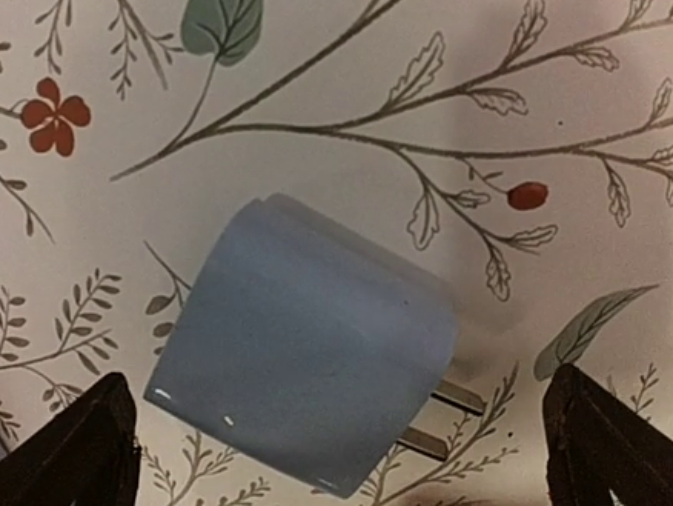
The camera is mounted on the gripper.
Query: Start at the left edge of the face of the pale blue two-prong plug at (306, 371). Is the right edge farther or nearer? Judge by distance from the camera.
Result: nearer
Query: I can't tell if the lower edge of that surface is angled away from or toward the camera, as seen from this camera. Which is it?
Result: away
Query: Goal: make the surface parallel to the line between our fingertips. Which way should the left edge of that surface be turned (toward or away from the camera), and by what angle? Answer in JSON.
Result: {"turn": "toward", "degrees": 6}
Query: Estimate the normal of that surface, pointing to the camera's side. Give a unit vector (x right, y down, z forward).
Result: [-0.11, 0.24, -0.96]
